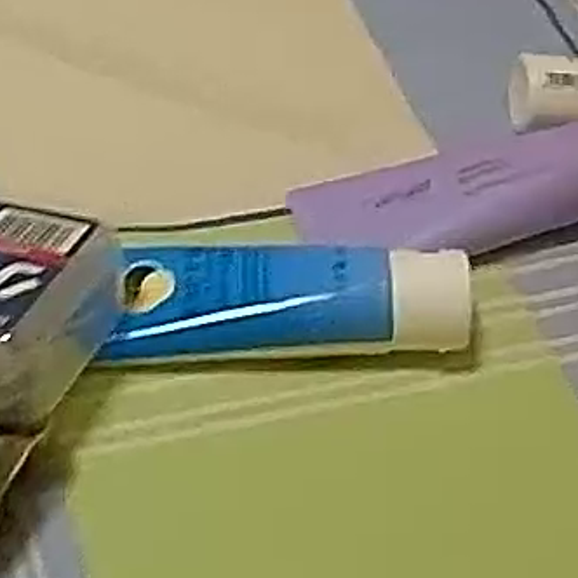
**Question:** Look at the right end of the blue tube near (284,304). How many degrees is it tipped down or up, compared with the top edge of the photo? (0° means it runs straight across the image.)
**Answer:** up by 1°

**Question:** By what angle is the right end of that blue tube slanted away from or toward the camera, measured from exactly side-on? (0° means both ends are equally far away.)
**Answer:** toward by 2°

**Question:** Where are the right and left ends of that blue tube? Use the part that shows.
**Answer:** (474,302) and (93,308)

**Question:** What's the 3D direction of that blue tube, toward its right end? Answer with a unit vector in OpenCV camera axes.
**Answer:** x=1.00, y=-0.02, z=-0.04

